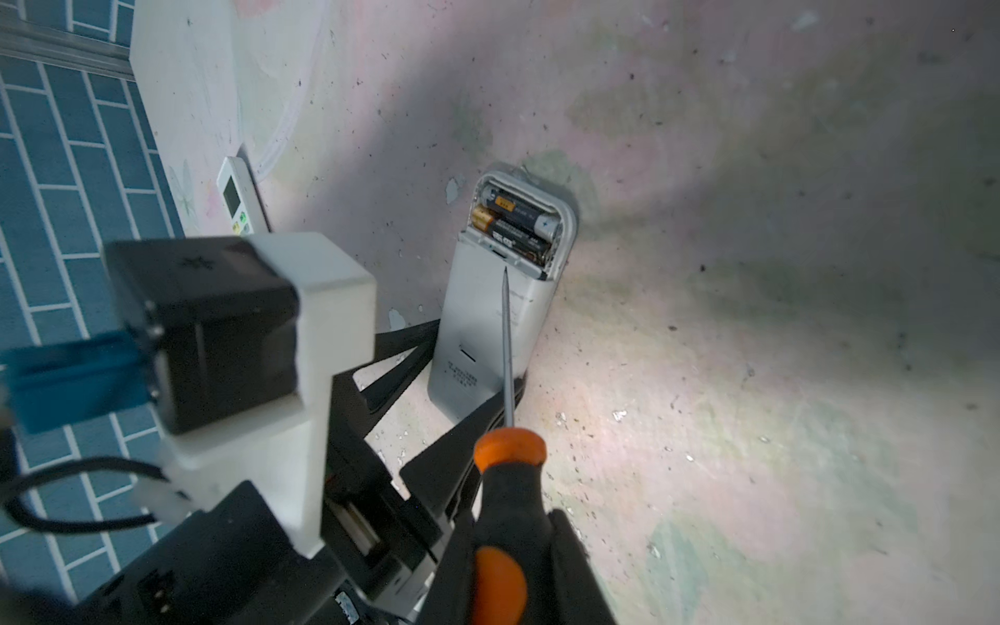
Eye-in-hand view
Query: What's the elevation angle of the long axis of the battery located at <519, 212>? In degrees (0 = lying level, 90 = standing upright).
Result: 4°
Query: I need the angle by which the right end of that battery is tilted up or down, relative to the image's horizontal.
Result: 29° down
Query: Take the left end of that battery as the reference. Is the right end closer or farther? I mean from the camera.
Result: closer
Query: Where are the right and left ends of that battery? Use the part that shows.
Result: <556, 232> and <482, 191>
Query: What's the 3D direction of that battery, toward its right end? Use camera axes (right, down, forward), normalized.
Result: [0.76, 0.50, -0.41]
